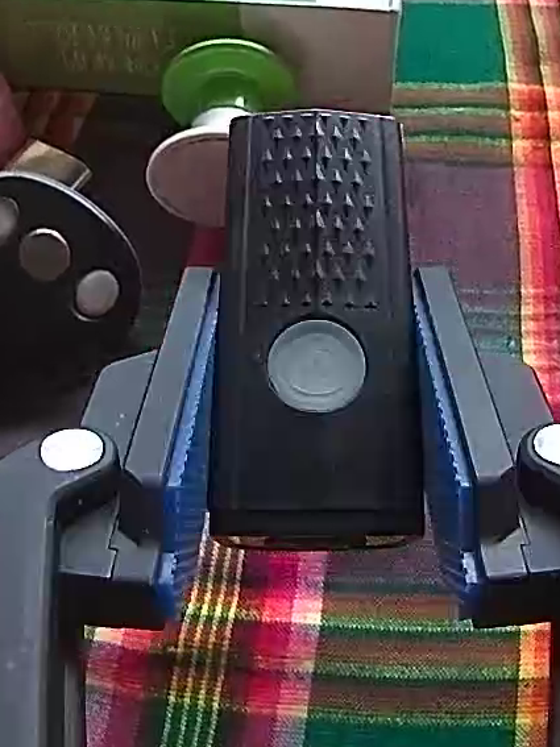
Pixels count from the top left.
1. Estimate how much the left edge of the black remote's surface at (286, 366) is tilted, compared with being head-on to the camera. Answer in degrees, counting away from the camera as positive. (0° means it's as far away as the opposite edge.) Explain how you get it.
Normal (right, down, forward): x=-0.06, y=-0.31, z=-0.95
Result: 3
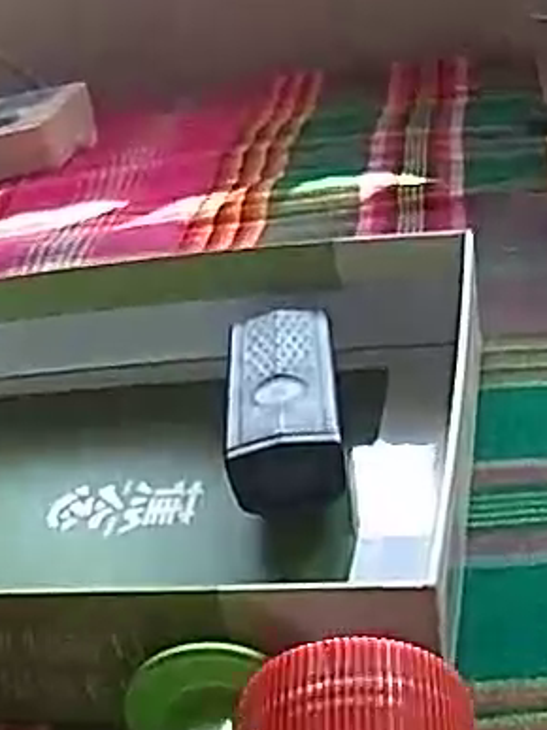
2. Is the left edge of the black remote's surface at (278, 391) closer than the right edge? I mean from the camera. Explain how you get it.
Normal (right, down, forward): x=-0.19, y=-0.85, z=-0.50
Result: No.
